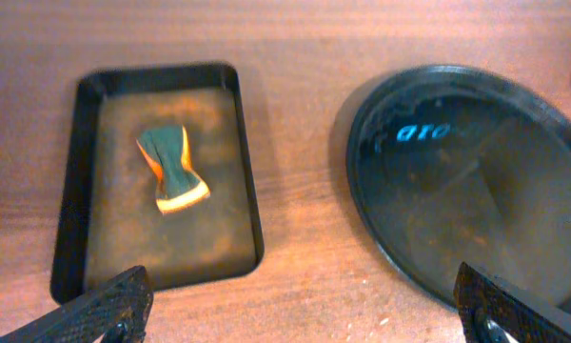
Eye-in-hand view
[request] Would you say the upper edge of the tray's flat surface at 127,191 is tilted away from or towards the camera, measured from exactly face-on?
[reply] Away.
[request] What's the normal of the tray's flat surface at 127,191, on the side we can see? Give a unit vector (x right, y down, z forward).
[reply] (0.08, -0.44, -0.89)
